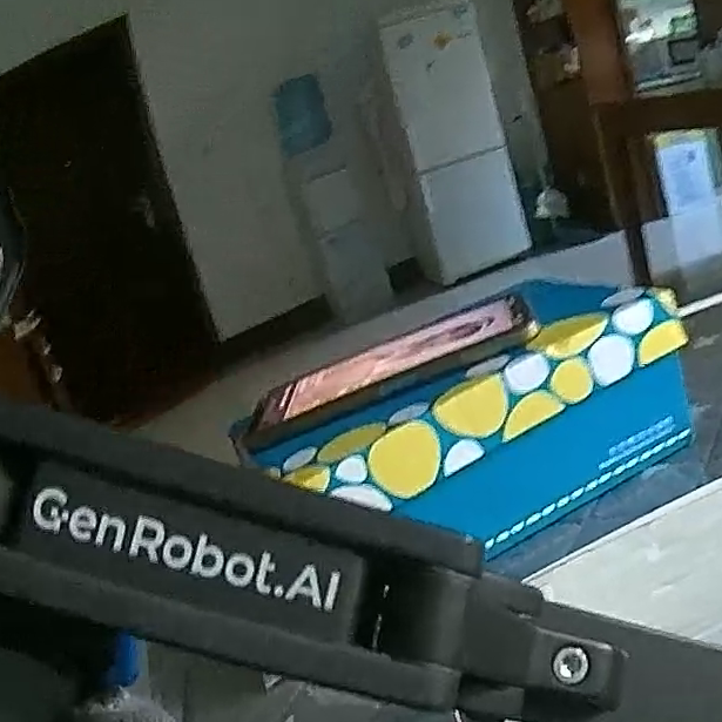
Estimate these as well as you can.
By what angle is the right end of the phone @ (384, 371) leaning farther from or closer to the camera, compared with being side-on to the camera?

Closer by 7 degrees

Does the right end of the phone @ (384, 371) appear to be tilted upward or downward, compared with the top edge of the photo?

Up

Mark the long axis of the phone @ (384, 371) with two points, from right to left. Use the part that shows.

(533, 314) and (238, 434)

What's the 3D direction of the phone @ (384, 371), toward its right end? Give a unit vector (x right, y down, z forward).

[0.92, -0.35, -0.14]

